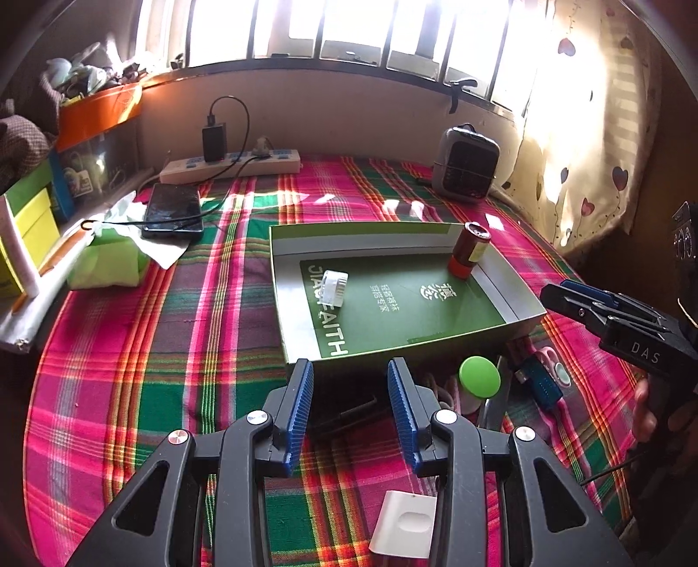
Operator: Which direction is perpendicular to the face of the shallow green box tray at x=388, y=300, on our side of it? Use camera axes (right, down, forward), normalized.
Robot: (0.14, -0.72, -0.68)
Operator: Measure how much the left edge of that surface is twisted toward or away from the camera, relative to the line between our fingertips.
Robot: 7° toward the camera
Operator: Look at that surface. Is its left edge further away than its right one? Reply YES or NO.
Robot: NO
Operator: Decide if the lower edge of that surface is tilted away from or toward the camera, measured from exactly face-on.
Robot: Toward the camera
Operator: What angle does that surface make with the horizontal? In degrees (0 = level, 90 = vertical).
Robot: 0°
